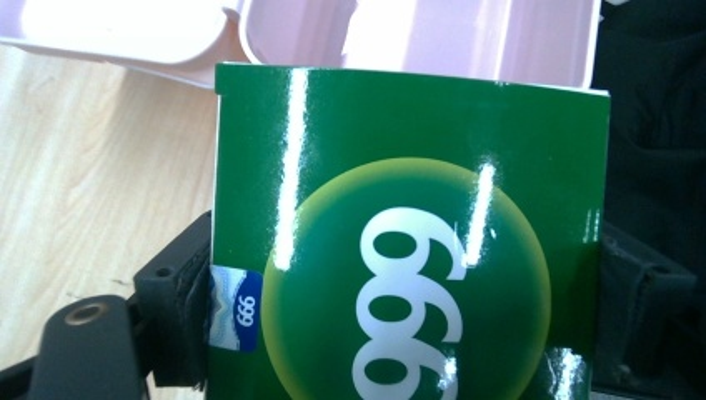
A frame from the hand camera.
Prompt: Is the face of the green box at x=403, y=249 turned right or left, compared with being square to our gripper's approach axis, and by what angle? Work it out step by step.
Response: Normal (right, down, forward): (0.00, 0.01, -1.00)
Fingers: (0.00, -0.30, 0.95)
Result: 0 deg

